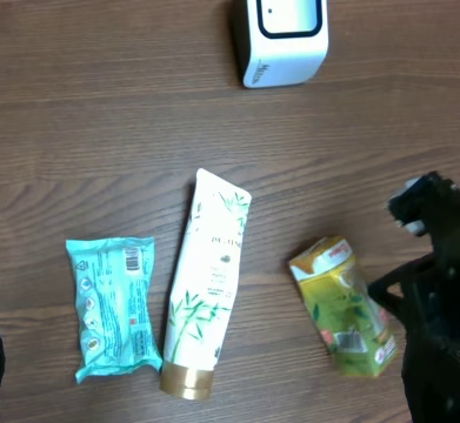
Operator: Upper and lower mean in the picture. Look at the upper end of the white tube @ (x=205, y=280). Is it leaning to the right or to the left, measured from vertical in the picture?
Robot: Right.
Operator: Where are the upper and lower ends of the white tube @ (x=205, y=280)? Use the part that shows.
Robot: (x=225, y=173) and (x=183, y=397)
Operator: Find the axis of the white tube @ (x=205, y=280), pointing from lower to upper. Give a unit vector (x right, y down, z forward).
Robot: x=0.17, y=-0.94, z=0.29
